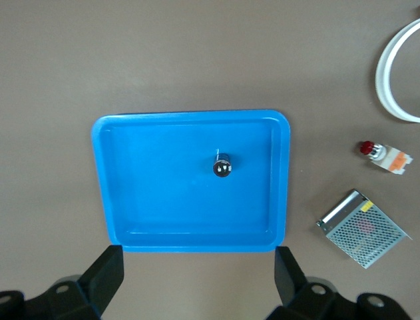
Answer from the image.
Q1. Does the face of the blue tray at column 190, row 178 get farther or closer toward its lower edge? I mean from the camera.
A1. Farther.

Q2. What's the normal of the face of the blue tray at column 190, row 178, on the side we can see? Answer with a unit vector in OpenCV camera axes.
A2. [-0.05, 0.27, -0.96]

